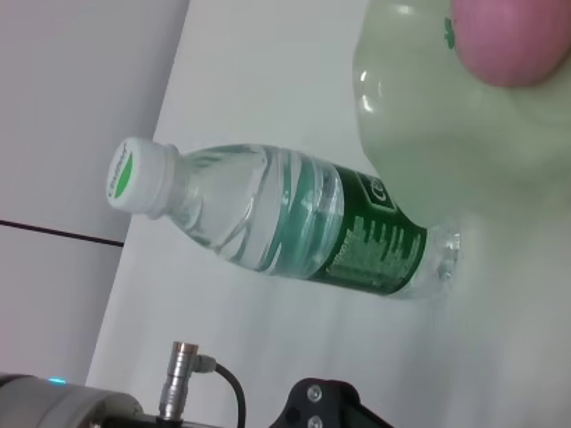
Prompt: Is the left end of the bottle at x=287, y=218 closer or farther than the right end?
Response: Closer.

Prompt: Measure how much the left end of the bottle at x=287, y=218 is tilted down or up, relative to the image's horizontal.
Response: 18 degrees up.

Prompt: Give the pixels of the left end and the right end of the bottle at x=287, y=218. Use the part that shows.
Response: x=112, y=163 and x=454, y=271

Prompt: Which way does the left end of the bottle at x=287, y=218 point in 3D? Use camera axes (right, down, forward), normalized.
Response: (-0.89, -0.28, -0.37)

